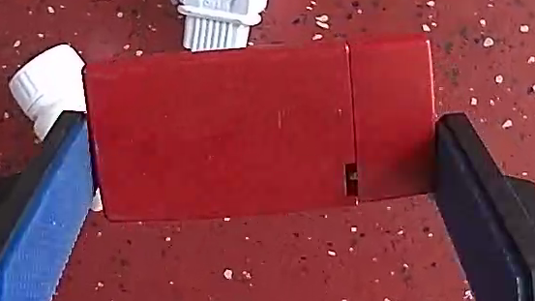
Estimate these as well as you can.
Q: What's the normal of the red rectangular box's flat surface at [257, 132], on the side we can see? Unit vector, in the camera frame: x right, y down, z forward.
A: (0.01, 0.25, -0.97)
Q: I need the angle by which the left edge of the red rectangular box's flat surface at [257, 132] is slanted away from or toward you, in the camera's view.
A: 0 deg.
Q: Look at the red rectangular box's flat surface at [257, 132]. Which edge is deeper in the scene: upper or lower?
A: Lower.
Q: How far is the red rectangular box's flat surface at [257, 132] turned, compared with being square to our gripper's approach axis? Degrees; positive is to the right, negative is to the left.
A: 0
